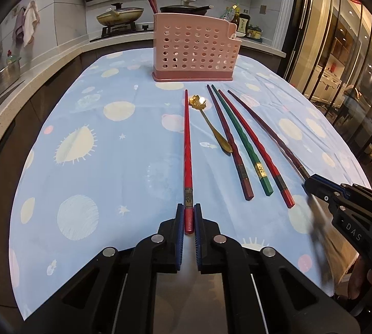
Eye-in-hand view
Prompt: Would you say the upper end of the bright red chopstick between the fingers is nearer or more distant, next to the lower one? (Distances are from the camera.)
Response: More distant

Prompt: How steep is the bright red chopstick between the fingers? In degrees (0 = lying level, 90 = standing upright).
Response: 1°

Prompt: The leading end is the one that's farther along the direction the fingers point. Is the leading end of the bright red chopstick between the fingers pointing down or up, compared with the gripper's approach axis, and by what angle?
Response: Up by 38°

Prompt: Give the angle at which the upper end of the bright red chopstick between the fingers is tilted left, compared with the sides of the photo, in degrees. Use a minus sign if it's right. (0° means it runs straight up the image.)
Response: 1

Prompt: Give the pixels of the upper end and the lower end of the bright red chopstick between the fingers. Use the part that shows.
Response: [186, 89] and [189, 234]

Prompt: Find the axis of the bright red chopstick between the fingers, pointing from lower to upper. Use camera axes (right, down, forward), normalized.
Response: (-0.01, -0.80, 0.60)

